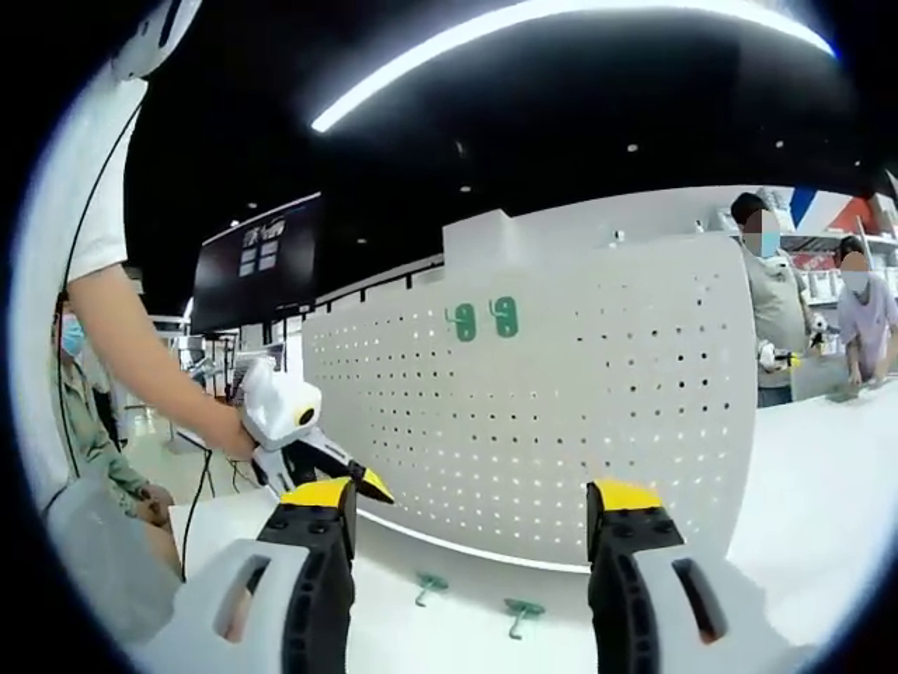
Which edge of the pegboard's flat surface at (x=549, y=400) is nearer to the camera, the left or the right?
right
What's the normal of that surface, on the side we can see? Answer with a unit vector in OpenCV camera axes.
[-0.55, -0.04, -0.84]
